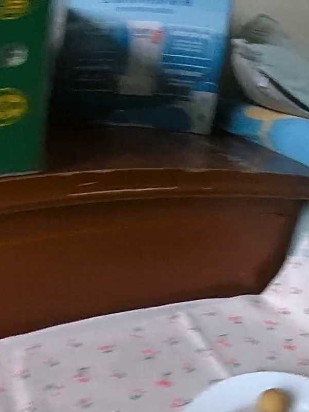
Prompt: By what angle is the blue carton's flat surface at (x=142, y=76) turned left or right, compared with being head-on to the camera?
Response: 7° left.

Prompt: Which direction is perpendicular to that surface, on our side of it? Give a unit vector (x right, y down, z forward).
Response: [-0.09, 0.33, -0.94]

